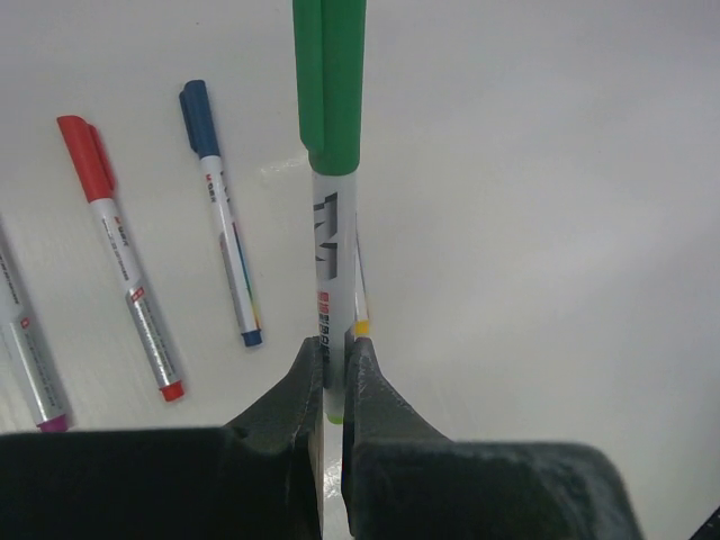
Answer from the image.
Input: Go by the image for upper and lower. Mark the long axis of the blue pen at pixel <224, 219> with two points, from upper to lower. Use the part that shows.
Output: <190, 80> and <255, 345>
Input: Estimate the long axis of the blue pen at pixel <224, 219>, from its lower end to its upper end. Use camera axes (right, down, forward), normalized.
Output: x=-0.26, y=-0.96, z=0.06
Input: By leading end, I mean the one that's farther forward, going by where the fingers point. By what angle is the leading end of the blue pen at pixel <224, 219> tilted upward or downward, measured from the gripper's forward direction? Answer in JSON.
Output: {"direction": "up", "degrees": 39}
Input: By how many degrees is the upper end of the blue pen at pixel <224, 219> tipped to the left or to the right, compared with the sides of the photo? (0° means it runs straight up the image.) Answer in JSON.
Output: {"direction": "left", "degrees": 14}
